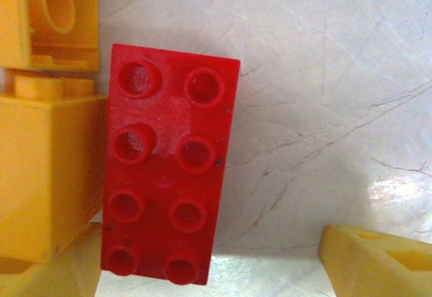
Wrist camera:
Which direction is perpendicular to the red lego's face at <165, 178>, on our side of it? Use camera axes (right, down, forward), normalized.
(0.00, 0.21, -0.98)

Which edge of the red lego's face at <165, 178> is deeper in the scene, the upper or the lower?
lower

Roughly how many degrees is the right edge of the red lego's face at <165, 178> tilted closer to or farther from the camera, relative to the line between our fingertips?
closer by 1°

